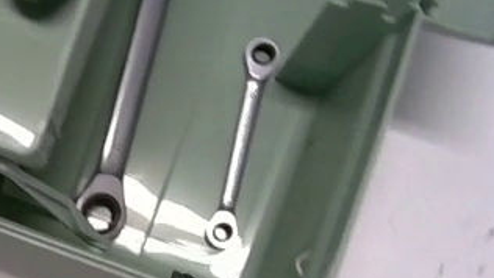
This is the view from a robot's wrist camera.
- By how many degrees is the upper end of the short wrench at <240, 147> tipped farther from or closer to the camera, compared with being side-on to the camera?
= Farther by 18 degrees
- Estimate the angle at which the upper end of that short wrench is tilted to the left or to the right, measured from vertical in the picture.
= Right by 13 degrees
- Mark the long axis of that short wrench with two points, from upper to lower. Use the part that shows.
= <265, 38> and <216, 251>
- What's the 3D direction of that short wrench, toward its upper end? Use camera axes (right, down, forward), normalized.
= [0.19, -0.93, 0.31]
